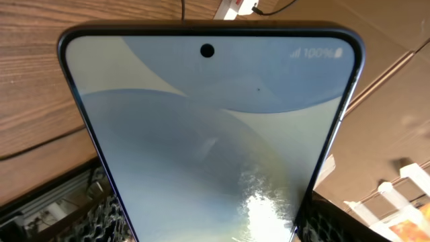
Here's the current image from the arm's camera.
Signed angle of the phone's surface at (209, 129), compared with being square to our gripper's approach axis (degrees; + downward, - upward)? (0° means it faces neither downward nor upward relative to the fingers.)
4
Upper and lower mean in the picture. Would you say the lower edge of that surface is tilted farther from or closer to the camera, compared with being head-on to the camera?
farther
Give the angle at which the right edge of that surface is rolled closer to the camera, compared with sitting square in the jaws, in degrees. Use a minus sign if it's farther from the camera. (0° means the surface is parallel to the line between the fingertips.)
1
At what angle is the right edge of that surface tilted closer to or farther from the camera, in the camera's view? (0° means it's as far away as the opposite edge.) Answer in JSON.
{"direction": "closer", "degrees": 3}
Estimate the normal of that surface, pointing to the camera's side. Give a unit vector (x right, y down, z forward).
x=-0.03, y=0.50, z=-0.86
